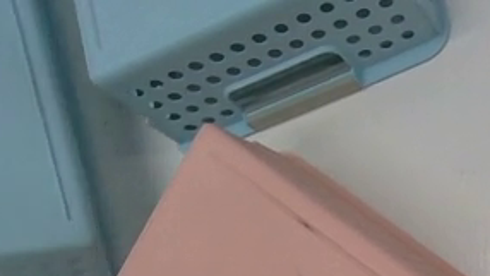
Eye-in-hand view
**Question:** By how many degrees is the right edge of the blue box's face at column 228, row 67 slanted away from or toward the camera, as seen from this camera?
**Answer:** away by 4 degrees

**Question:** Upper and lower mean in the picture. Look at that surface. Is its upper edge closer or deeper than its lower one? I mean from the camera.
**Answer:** closer

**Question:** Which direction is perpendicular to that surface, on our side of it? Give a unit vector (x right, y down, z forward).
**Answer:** [0.06, 0.83, -0.55]

